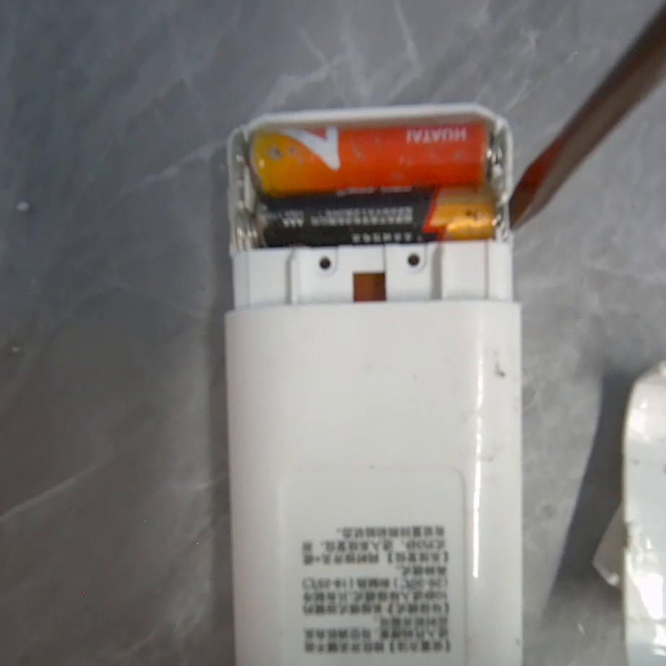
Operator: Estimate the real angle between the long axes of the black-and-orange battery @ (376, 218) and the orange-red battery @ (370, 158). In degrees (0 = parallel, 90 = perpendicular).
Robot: 1°.
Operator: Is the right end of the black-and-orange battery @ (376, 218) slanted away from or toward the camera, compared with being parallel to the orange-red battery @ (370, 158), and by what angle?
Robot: 1° toward.
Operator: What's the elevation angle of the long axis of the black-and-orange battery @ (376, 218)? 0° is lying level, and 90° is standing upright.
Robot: 1°.
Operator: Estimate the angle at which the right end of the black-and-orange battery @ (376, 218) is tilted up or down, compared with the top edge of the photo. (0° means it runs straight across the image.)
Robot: 3° up.
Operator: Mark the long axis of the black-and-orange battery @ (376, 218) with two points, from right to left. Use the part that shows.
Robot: (496, 211) and (257, 224)
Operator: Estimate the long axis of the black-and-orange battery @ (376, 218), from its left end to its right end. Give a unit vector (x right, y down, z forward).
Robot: x=0.98, y=-0.04, z=-0.17
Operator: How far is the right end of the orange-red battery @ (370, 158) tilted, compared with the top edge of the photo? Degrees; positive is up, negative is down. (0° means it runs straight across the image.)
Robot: 2
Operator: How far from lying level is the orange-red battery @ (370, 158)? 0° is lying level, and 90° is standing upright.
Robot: 3°.
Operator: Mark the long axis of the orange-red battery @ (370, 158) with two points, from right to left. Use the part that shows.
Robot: (488, 153) and (251, 162)
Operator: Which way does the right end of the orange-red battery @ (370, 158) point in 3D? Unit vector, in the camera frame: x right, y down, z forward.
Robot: x=0.99, y=-0.02, z=-0.16
